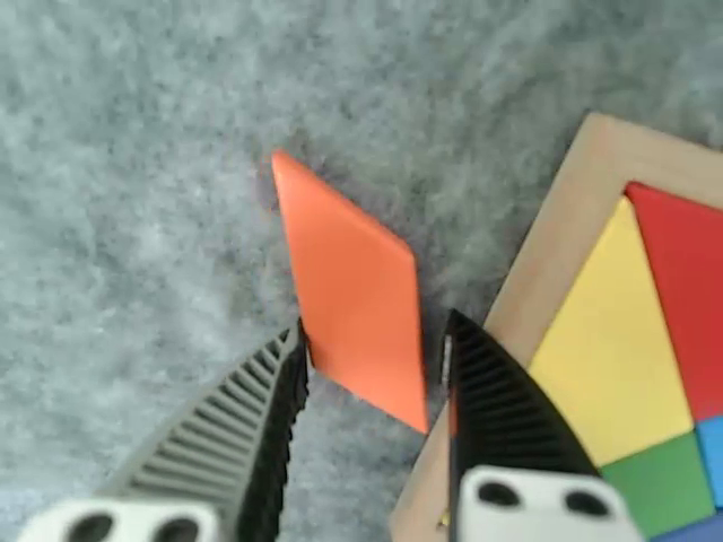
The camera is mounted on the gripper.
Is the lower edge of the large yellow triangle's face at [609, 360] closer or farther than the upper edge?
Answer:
Farther
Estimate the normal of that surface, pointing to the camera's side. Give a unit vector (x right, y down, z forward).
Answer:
[0.04, 0.41, -0.91]
